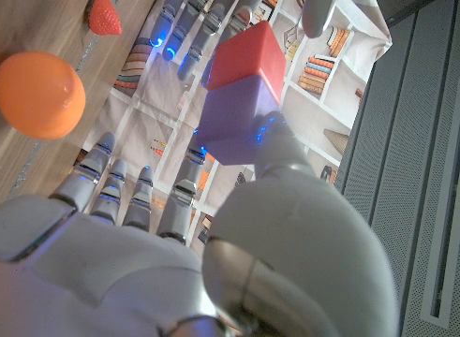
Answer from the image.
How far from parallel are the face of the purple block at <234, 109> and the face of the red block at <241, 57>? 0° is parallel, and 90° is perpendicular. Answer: 1°.
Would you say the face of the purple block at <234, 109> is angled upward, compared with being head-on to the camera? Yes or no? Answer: Yes.
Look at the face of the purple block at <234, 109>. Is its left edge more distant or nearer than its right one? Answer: More distant.
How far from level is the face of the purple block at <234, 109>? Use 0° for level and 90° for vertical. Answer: 32°.
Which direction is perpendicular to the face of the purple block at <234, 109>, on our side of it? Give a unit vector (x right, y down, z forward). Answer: [-0.43, -0.40, -0.81]
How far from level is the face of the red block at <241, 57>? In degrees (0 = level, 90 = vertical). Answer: 32°.
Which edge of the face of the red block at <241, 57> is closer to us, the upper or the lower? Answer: The lower edge.
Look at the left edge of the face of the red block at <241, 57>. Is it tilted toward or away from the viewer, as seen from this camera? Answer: Away from the viewer.
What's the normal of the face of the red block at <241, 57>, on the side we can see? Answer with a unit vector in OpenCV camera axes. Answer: [-0.41, -0.42, -0.81]
